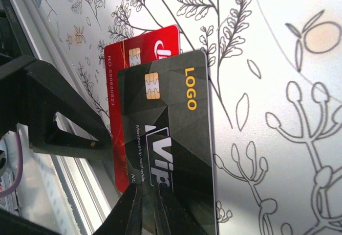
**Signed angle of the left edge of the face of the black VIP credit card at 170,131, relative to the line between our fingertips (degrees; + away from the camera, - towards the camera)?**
46

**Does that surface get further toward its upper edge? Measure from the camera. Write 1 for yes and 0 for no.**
0

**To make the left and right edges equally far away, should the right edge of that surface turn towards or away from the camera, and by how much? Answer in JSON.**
{"turn": "away", "degrees": 43}

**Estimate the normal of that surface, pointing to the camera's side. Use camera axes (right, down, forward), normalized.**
[-0.67, 0.14, -0.73]

